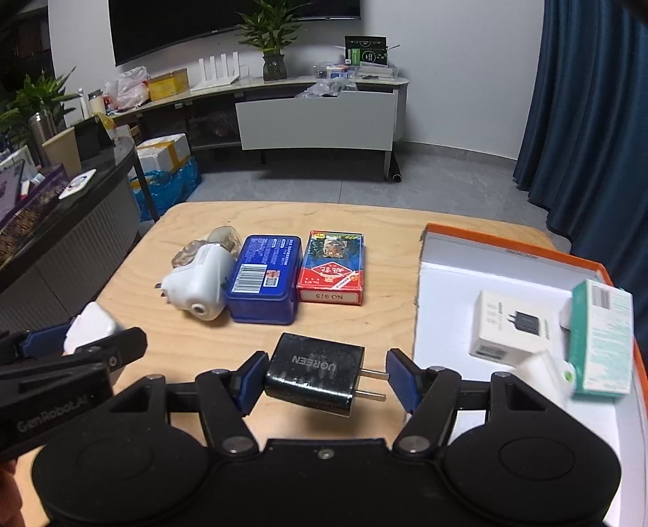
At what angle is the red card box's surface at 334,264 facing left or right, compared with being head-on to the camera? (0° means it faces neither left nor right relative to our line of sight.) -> 0°
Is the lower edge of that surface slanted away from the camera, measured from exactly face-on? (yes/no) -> no
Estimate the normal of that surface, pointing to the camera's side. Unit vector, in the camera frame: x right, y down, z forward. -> (-0.03, -0.75, -0.66)
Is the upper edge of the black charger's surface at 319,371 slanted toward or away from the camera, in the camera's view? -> away
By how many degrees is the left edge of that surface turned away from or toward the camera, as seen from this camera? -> away by 4°
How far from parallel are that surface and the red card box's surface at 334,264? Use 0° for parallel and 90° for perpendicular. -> 2°
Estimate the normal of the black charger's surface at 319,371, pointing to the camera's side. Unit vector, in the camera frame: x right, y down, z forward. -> (-0.06, -0.75, -0.66)
